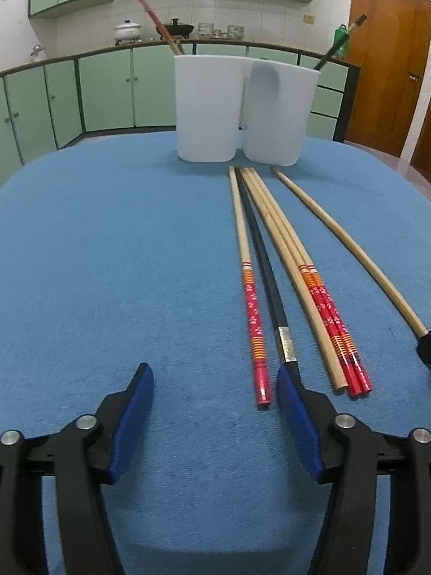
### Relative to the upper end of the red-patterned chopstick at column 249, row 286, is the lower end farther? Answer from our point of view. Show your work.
Ends: lower column 264, row 406; upper column 230, row 166
Axis, upper to lower (right, down, forward): (0.02, 0.75, -0.66)
Result: No.

